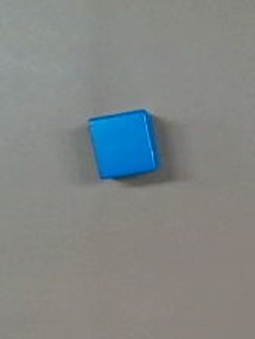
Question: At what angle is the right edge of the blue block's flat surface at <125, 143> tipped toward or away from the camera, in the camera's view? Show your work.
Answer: Normal (right, down, forward): (-0.16, 0.02, -0.99)
Result: 10° toward

